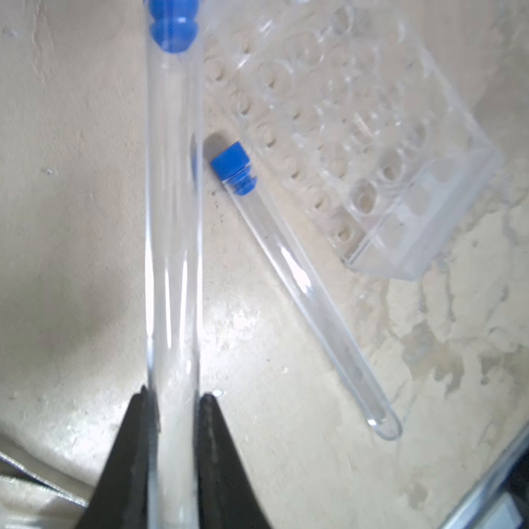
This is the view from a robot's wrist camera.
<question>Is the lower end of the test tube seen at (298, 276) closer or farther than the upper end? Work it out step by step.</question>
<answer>Ends: lower (397, 437); upper (222, 152)
Axis, upper to lower (right, down, forward): x=0.50, y=0.77, z=0.39
Result: farther</answer>
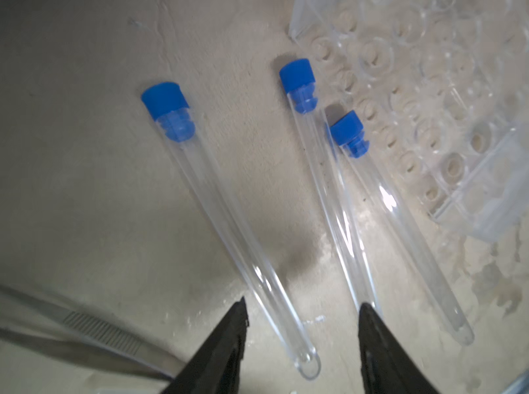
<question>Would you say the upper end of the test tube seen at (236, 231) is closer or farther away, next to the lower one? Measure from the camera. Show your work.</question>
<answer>Ends: upper (155, 85); lower (316, 377)
Axis, lower to upper (right, down, forward): x=-0.46, y=-0.87, z=-0.17
Result: closer</answer>
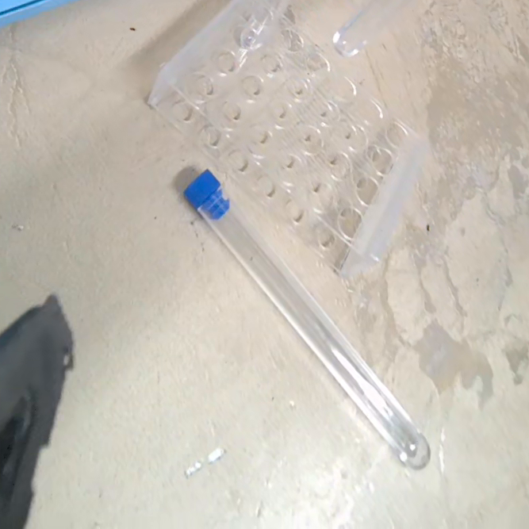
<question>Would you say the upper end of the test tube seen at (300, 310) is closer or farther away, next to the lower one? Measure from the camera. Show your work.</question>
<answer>Ends: upper (191, 182); lower (427, 462)
Axis, lower to upper (right, down, forward): x=-0.69, y=-0.71, z=-0.14
Result: closer</answer>
